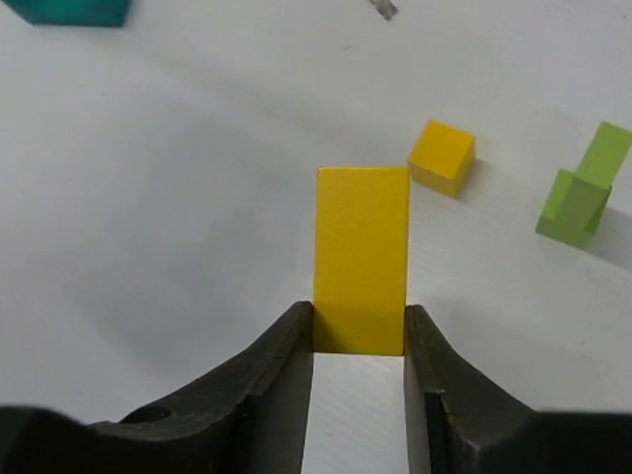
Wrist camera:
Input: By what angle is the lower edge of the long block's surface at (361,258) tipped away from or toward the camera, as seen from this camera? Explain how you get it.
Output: Normal (right, down, forward): (-0.22, -0.09, -0.97)
Result: 3° toward the camera
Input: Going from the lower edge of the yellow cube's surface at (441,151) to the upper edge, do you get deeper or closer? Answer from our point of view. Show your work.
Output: Normal (right, down, forward): (-0.30, -0.30, -0.91)
Result: Deeper
